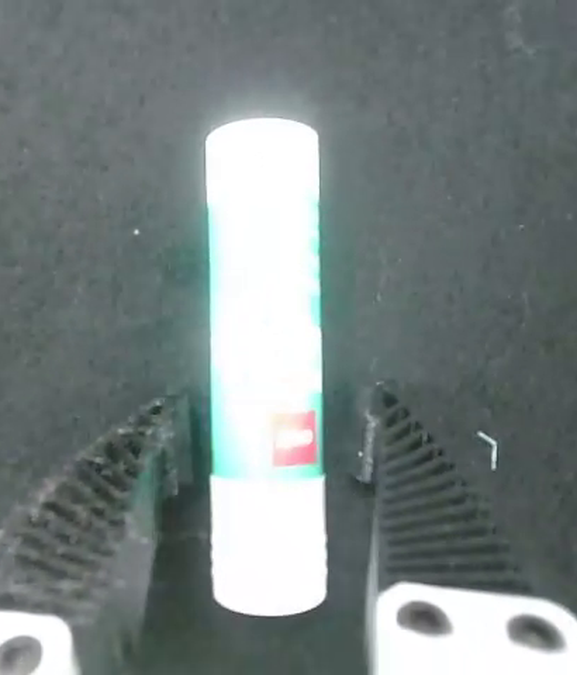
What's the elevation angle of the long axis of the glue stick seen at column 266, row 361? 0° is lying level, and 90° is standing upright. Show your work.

Ends: upper column 267, row 118; lower column 266, row 615
Axis, lower to upper (right, down, forward): [0.00, -1.00, 0.04]
Up: [0.18, -0.02, -0.98]
Result: 1 degree

